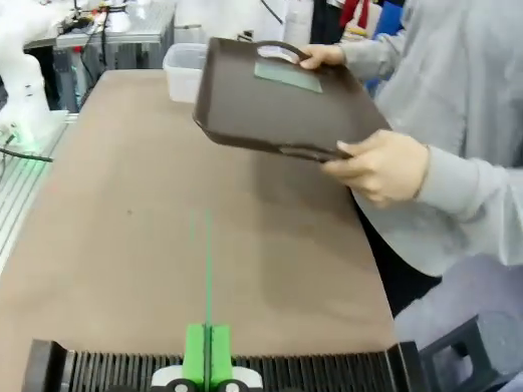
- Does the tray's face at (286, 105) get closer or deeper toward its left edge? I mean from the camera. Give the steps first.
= Normal (right, down, forward): (0.27, -0.70, -0.66)
Result: closer
